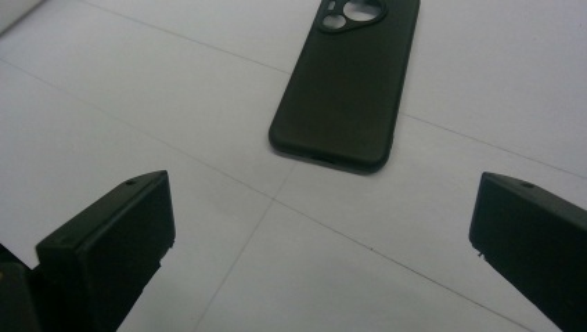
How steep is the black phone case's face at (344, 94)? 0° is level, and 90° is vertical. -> 1°
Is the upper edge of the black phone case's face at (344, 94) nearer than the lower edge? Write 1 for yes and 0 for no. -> 0
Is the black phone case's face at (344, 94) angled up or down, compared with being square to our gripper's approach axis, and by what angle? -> 43° up
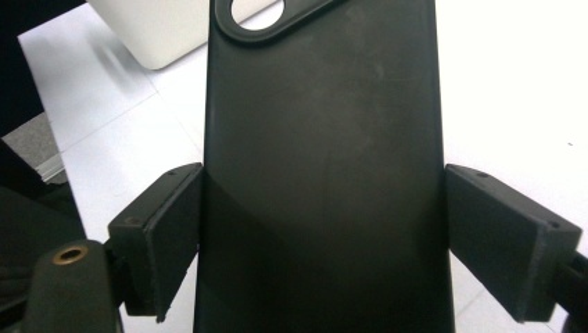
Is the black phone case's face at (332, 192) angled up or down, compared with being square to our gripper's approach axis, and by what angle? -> 20° up
